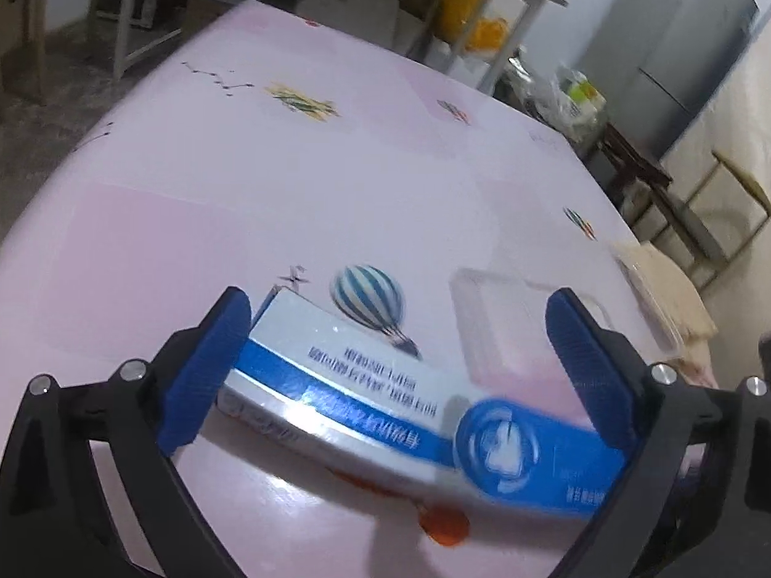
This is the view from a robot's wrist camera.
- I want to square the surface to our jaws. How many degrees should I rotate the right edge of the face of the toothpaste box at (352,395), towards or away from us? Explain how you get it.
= Normal (right, down, forward): x=0.40, y=-0.52, z=-0.76
Line between the fingertips: x=1.00, y=0.01, z=-0.01
Result: turn it 24° towards us
